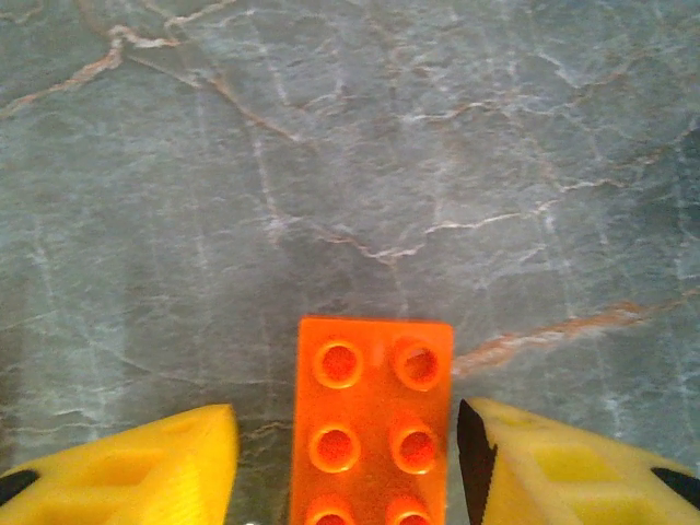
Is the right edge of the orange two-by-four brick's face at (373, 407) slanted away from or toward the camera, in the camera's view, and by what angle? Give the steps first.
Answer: Normal (right, down, forward): x=0.04, y=-0.01, z=-1.00
Result: 6 degrees away
